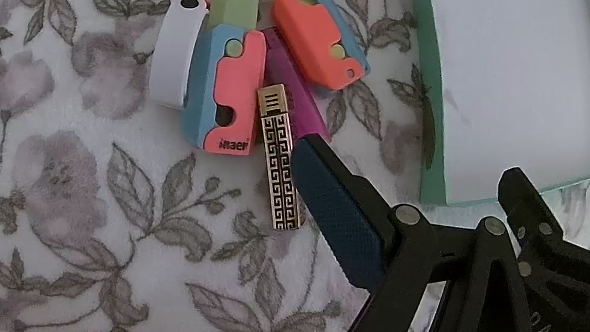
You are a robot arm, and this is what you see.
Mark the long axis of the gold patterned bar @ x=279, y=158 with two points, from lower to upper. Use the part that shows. x=284, y=230 and x=269, y=85
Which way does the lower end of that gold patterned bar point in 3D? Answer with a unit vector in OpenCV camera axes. x=0.12, y=0.97, z=0.21
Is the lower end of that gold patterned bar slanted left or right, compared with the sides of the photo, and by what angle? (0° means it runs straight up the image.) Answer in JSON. {"direction": "right", "degrees": 6}
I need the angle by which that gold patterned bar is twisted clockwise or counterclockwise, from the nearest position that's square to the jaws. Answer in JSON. {"direction": "counterclockwise", "degrees": 8}
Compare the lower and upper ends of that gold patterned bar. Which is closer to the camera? Upper
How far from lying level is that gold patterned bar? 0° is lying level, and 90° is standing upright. 12°
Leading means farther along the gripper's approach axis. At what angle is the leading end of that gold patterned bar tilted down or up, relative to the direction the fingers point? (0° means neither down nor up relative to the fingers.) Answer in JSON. {"direction": "up", "degrees": 62}
